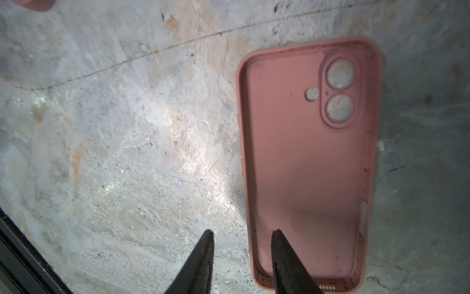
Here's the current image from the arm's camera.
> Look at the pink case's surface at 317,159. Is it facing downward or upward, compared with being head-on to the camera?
Down.
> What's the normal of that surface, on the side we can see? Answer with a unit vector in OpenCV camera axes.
[-0.16, 0.23, -0.96]
